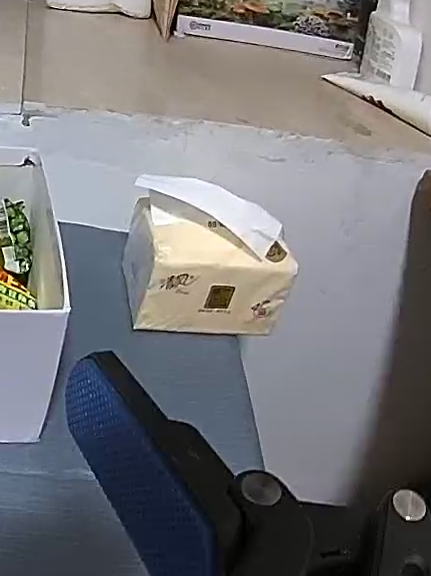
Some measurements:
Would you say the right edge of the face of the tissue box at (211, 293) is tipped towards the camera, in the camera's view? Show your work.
Normal (right, down, forward): [0.24, 0.63, -0.74]
Result: no

